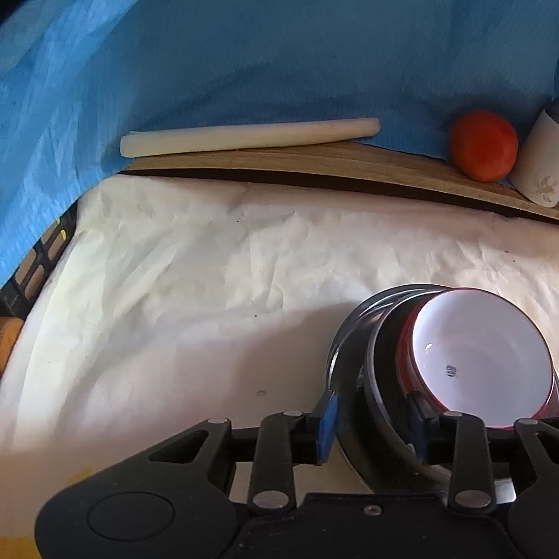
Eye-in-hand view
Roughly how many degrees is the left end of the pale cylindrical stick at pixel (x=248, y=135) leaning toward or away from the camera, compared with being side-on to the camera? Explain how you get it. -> Ends: left (x=120, y=154); right (x=379, y=134)
Axis, right to left (right, down, forward): (-0.98, 0.13, -0.14)
Result: 5° toward the camera
